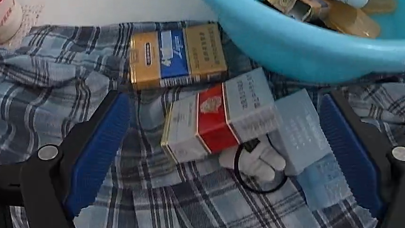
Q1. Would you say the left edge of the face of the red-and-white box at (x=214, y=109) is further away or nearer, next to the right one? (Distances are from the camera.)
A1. further away

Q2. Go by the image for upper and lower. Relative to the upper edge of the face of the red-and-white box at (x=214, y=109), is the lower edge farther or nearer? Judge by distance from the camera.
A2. nearer

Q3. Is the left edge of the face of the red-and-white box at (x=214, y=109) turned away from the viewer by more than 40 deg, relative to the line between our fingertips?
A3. no

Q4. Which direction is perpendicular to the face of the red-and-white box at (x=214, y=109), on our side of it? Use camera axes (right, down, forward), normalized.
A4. [-0.44, -0.72, -0.54]

